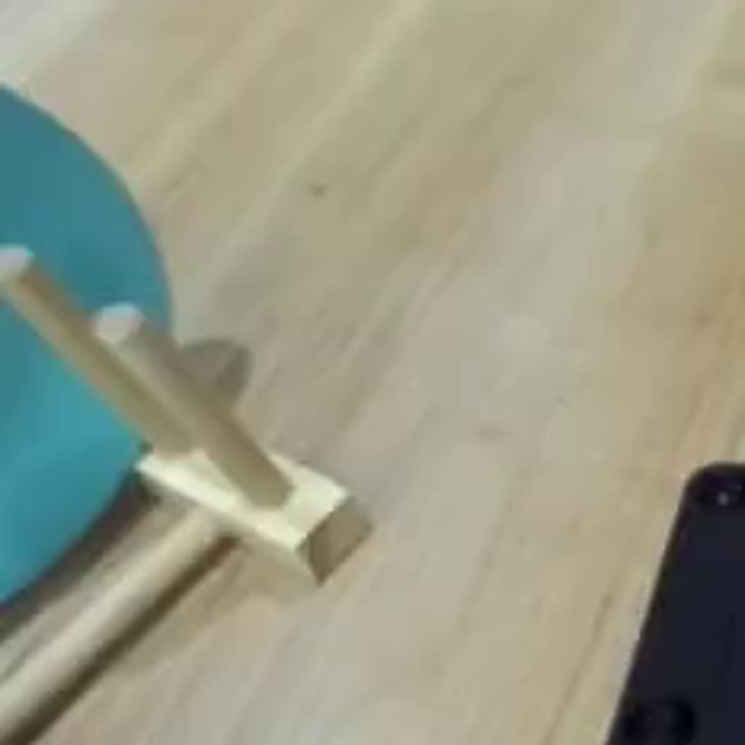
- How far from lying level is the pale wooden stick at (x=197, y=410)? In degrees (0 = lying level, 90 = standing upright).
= 88 deg.
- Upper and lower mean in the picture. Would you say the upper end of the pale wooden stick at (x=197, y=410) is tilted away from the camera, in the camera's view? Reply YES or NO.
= NO
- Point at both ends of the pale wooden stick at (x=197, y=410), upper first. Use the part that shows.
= (x=107, y=309) and (x=281, y=504)
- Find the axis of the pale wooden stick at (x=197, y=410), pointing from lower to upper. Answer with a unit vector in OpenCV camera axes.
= x=-0.35, y=-0.60, z=-0.72
